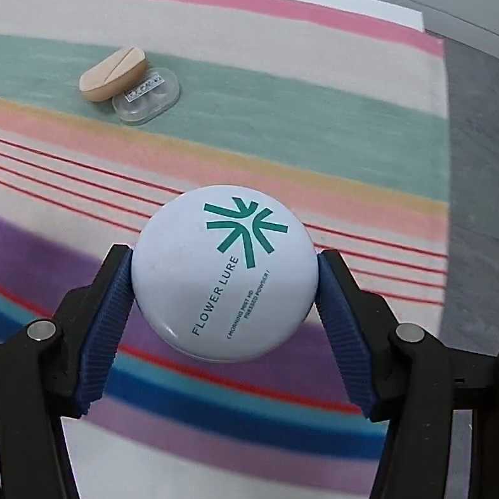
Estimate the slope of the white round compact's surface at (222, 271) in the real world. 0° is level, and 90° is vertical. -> 5 degrees
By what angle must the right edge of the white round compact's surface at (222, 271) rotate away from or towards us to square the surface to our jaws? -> turn it towards us by 2 degrees
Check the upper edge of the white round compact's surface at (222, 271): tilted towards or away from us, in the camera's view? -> away
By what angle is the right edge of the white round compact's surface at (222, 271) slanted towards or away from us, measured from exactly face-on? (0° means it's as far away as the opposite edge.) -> away by 2 degrees
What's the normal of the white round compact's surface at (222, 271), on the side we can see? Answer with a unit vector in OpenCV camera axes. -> (0.10, -0.34, -0.94)
